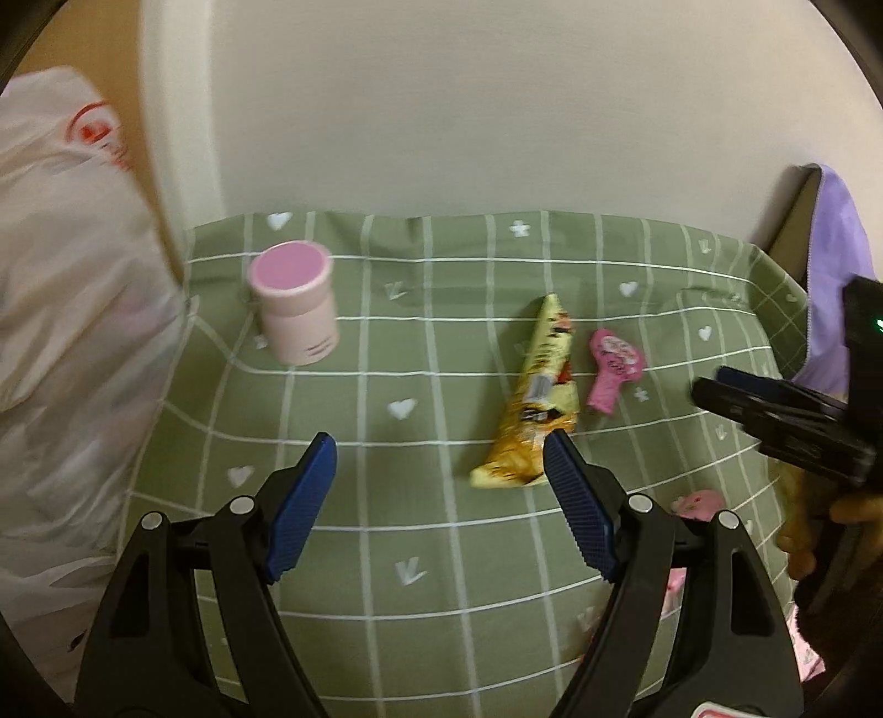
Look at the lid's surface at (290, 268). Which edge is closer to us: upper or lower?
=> Lower
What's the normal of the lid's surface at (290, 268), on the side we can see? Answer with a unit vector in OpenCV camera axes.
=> (0.19, -0.55, -0.81)
